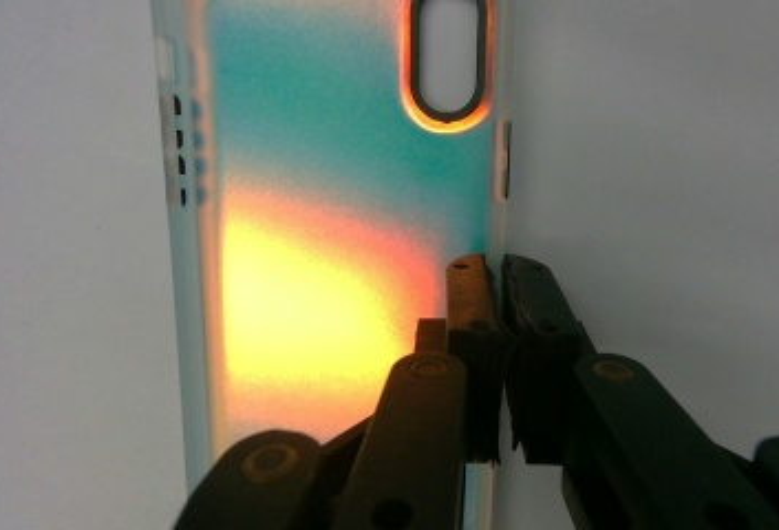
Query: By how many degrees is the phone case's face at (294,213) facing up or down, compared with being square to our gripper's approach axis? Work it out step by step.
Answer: Normal (right, down, forward): [-0.22, 0.18, -0.96]
Fingers: [0.12, -0.31, 0.94]
Result: 8° up
